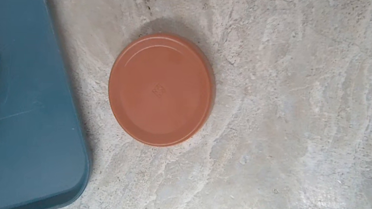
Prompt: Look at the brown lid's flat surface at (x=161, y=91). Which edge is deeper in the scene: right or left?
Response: left

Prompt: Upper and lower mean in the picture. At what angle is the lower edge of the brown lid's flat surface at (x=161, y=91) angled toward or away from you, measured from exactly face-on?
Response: away by 6 deg

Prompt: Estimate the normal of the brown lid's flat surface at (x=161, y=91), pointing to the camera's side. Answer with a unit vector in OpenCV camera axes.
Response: x=-0.14, y=0.14, z=-0.98

